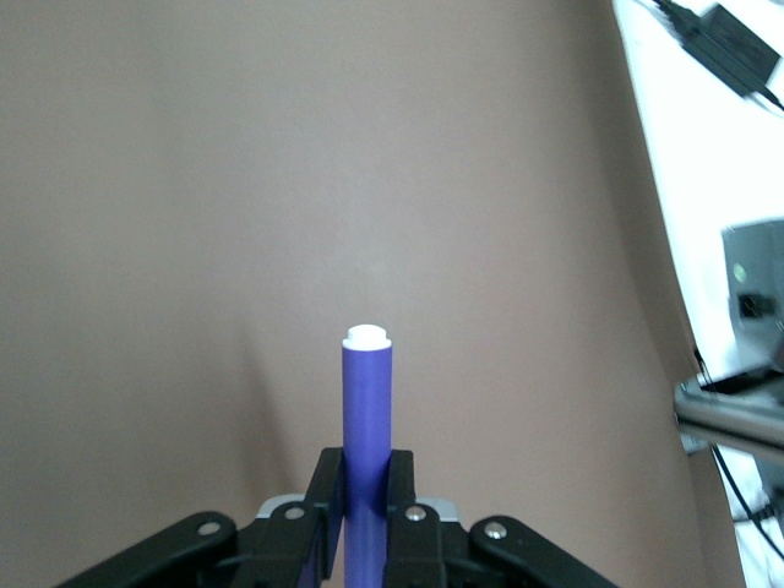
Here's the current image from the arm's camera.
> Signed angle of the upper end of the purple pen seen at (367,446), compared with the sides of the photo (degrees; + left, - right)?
-1
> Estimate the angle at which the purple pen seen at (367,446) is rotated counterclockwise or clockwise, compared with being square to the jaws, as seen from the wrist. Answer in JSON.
{"direction": "clockwise", "degrees": 3}
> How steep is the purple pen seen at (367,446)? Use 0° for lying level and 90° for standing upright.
6°
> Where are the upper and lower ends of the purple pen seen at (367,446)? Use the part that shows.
(369,325) and (364,587)
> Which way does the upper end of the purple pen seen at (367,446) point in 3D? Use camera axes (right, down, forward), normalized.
[0.03, -1.00, -0.06]
